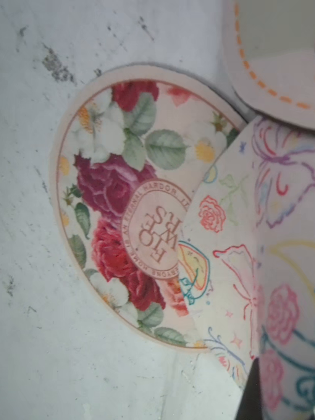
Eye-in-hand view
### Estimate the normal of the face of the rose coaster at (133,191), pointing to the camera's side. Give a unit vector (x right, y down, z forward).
(-0.63, 0.25, -0.73)

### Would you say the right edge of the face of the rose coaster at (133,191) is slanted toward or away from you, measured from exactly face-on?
toward

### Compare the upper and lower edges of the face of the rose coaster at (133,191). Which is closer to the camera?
upper

